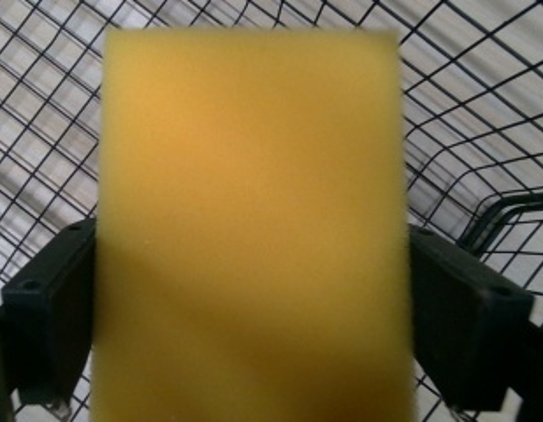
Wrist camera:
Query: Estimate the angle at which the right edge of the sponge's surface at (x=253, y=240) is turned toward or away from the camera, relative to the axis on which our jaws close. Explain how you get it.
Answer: Normal (right, down, forward): (0.17, -0.04, -0.98)
Line between the fingertips: (0.98, 0.01, 0.18)
Result: 0°.
